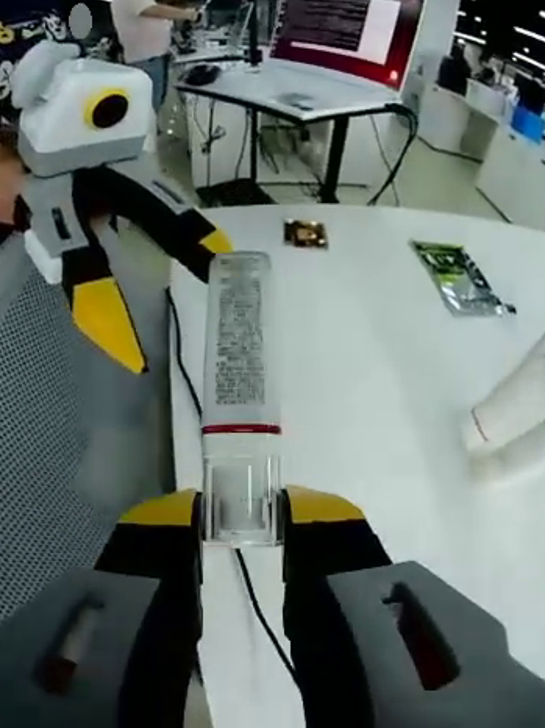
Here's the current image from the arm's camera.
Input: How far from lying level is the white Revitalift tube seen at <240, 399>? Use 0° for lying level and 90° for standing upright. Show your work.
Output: Ends: upper <238, 252>; lower <242, 545>
Axis, lower to upper (right, down, forward): x=-0.05, y=-0.92, z=0.39
Up: x=0.09, y=-0.51, z=-0.86
Result: 8 deg.
